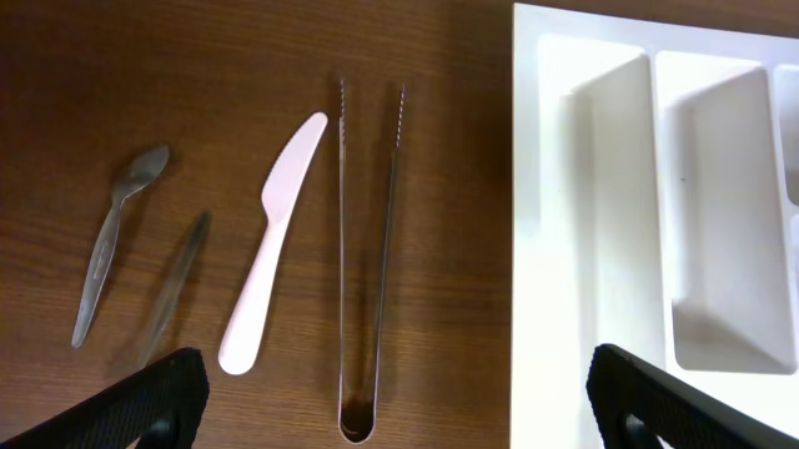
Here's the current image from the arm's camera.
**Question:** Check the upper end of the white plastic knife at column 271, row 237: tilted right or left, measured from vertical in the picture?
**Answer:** right

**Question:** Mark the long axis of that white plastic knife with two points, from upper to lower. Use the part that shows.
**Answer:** column 306, row 107 and column 235, row 374

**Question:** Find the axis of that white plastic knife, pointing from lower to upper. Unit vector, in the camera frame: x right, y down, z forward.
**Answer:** [0.19, -0.96, 0.22]

